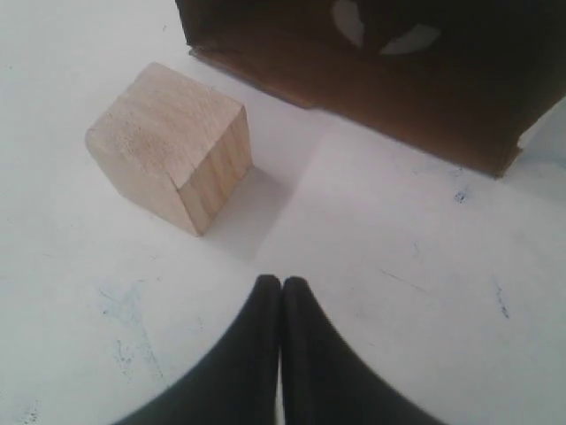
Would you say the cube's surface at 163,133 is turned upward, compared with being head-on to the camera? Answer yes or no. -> yes
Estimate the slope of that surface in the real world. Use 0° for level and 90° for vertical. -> 0°
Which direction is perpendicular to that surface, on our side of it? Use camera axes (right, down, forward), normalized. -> [-0.01, -0.42, -0.91]
